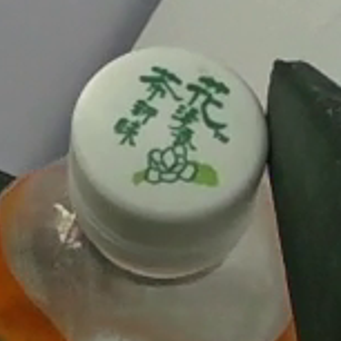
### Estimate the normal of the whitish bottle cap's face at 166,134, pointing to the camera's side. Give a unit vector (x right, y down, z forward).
(0.07, -0.39, -0.92)

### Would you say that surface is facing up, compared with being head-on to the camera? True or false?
true

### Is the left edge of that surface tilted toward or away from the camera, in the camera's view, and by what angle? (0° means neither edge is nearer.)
4 degrees toward

